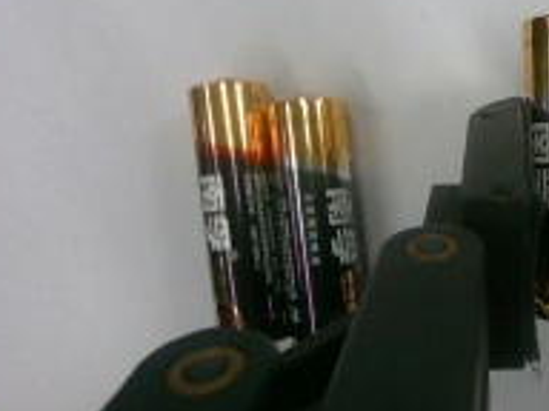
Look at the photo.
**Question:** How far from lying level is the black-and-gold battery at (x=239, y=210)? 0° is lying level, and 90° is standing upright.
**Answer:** 0 degrees

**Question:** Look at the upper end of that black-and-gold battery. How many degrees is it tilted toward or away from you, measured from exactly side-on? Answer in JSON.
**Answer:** {"direction": "none", "degrees": 0}

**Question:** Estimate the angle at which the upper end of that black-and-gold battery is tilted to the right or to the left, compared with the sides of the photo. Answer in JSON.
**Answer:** {"direction": "left", "degrees": 6}

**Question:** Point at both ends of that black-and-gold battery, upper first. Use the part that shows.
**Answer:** (x=227, y=81) and (x=252, y=340)

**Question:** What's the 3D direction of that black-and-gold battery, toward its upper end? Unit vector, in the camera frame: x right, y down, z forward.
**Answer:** (-0.10, -0.99, 0.01)

